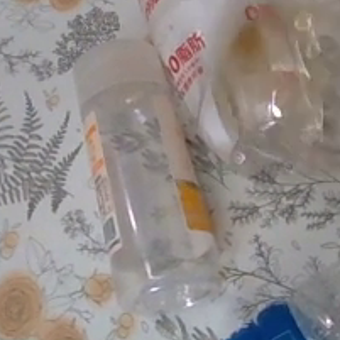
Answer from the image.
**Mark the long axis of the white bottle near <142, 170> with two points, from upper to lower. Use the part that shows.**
<111, 41> and <175, 310>

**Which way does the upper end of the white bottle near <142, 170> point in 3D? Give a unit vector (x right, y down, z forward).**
x=-0.23, y=-0.87, z=0.44

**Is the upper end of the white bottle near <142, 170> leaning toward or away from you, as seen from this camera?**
away

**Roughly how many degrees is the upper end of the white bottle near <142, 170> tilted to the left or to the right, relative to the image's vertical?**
left by 13 degrees

